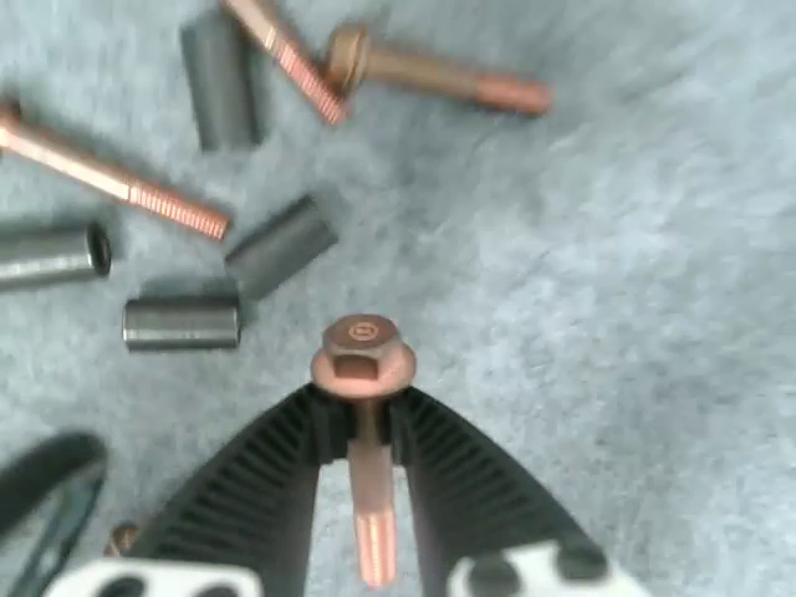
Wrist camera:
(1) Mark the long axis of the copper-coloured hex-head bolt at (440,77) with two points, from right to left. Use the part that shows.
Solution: (551,102) and (328,51)
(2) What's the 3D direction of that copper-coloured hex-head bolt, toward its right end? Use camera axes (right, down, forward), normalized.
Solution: (0.94, 0.08, 0.33)
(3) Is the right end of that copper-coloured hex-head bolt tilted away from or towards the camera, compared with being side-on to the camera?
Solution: away from the camera
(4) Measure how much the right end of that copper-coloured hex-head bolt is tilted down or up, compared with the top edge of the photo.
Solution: 13° down
